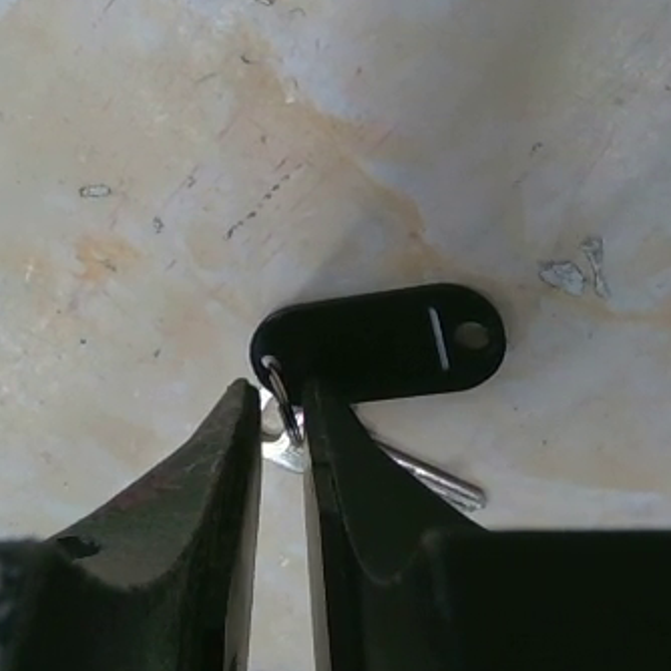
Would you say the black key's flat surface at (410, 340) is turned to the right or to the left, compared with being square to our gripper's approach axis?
Left

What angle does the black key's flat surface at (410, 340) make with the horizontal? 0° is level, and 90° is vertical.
10 deg

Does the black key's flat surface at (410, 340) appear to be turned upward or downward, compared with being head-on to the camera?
Down

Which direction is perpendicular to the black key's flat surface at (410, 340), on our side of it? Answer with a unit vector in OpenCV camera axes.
[-0.15, 0.43, -0.89]

